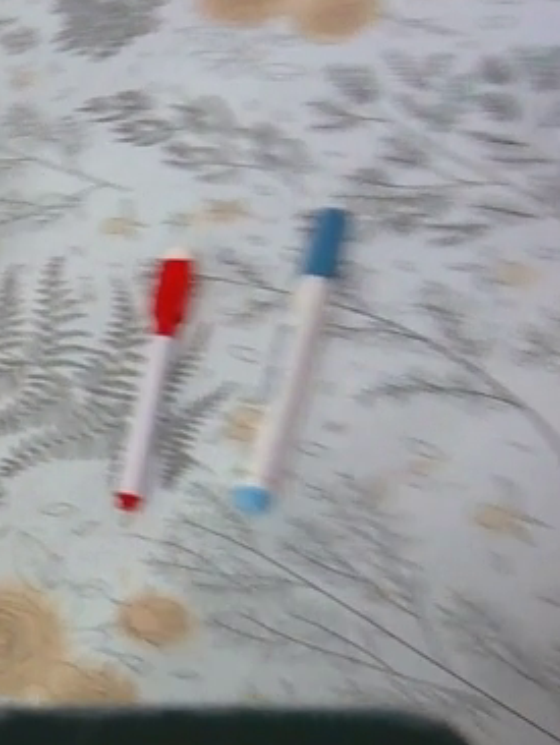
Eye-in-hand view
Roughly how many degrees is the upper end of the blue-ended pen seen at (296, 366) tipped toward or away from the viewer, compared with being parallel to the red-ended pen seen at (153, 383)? 1 degree away
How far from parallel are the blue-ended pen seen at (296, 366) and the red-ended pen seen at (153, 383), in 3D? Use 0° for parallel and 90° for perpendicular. 3 degrees
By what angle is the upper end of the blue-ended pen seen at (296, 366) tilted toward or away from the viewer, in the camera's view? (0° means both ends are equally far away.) 26 degrees away
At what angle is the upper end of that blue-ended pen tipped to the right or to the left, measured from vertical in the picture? 15 degrees right
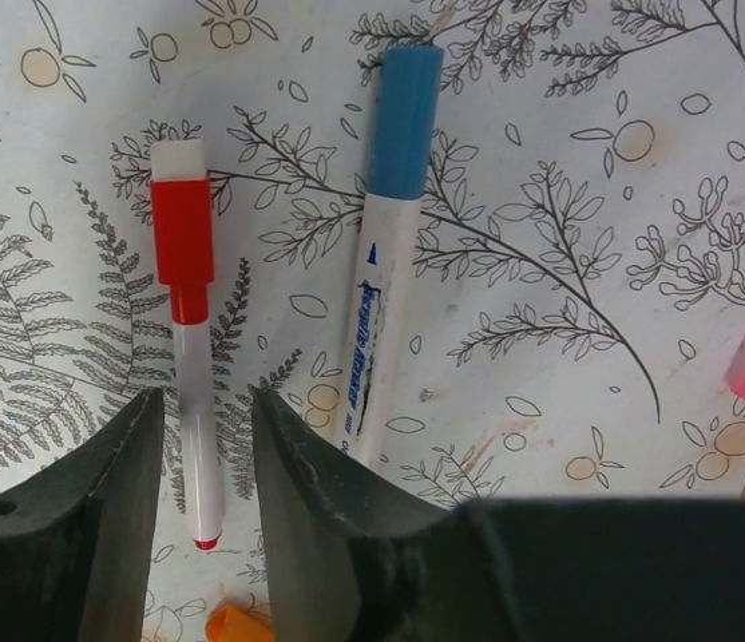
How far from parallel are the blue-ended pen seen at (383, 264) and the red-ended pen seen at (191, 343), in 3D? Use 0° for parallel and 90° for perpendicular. 7 degrees
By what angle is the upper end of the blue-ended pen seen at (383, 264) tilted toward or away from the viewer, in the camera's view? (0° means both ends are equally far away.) 15 degrees toward
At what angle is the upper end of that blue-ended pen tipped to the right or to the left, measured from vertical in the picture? 9 degrees right
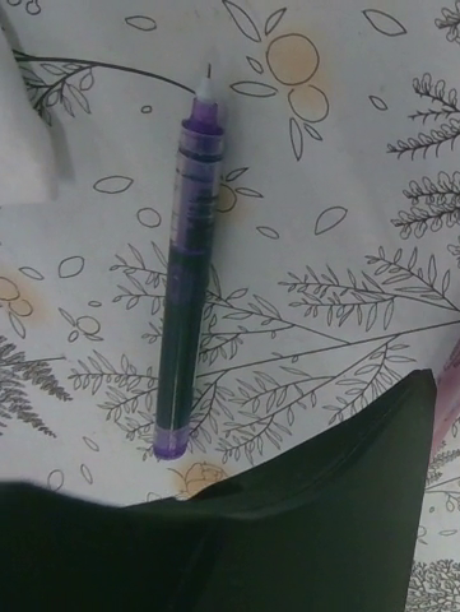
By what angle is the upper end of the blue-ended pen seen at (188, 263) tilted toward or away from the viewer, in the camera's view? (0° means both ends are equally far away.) 32 degrees toward
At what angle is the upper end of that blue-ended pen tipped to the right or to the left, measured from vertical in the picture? 6 degrees right
